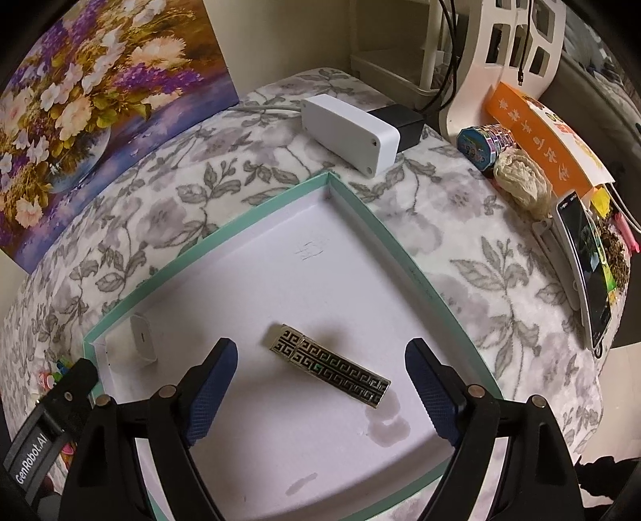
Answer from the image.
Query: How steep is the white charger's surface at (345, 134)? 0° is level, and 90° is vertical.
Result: 83°.
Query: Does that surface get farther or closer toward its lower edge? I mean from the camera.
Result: Farther.
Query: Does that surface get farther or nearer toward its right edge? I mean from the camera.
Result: Nearer.
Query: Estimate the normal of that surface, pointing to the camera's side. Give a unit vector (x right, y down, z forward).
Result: x=-0.78, y=0.54, z=-0.32
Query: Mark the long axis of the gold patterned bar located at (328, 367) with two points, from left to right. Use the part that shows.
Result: (276, 336) and (383, 395)
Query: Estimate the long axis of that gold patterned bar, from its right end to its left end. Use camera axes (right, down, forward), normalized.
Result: x=-0.86, y=-0.43, z=0.27
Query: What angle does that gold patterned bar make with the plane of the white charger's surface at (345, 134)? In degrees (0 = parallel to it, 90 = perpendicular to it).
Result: 21°.
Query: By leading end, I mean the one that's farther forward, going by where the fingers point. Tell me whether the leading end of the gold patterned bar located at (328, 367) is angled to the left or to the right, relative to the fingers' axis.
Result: To the left.
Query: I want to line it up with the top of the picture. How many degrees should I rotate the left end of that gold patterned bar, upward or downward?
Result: Turn it 29° downward.
